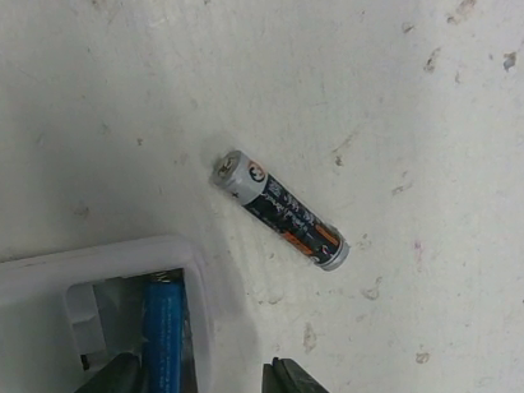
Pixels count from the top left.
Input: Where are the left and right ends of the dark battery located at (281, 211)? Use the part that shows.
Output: (219, 159) and (342, 263)
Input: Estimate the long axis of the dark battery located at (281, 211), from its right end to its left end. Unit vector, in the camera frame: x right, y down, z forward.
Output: [-0.69, -0.57, -0.44]
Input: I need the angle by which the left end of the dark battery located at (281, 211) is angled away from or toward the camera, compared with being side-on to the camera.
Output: 29° toward the camera
